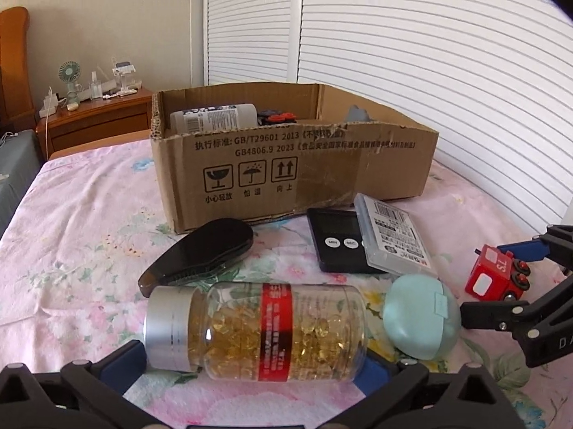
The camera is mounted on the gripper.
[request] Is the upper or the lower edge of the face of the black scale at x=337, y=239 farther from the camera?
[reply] Upper.
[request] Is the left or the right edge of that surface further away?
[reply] Right.
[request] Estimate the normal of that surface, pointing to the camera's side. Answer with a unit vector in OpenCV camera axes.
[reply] [0.10, -0.84, -0.53]
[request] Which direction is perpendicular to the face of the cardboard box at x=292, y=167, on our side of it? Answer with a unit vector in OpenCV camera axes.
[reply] [0.38, 0.53, -0.76]
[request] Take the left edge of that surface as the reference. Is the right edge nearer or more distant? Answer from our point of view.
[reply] More distant.
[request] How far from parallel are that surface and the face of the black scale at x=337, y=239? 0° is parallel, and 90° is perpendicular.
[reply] 90 degrees.
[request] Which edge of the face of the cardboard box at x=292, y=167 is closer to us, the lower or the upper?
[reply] Upper.
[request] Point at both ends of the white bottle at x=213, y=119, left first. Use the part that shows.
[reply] x=169, y=125 and x=257, y=114
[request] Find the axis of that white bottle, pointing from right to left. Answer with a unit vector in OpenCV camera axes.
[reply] [-0.90, 0.17, -0.40]
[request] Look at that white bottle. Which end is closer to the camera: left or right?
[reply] Left.
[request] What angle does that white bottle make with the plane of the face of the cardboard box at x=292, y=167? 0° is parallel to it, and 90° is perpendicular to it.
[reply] 3 degrees.
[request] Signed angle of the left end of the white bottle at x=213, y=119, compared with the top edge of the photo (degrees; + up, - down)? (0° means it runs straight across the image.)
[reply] -7
